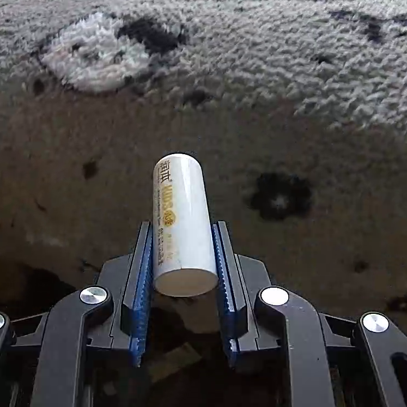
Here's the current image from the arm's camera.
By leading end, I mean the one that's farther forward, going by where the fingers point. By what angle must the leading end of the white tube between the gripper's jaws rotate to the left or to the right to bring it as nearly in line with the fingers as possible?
turn it right by 4 degrees
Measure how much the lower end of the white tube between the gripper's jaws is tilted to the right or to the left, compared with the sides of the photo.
right by 5 degrees
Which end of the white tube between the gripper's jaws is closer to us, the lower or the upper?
lower
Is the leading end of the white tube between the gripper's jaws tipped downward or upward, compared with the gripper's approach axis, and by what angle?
up by 25 degrees
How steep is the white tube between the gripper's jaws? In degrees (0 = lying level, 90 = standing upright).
6 degrees
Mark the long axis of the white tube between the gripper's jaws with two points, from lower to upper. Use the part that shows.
(187, 297) and (175, 153)
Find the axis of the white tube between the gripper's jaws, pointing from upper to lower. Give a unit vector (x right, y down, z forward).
[0.11, 0.75, -0.65]
